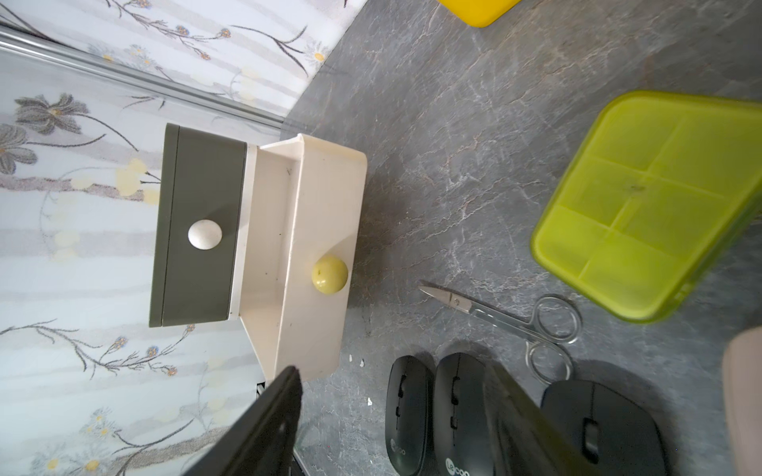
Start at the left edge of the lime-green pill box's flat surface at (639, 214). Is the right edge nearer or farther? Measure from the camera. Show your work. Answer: Normal (right, down, forward): [-0.80, -0.04, -0.59]
Result: nearer
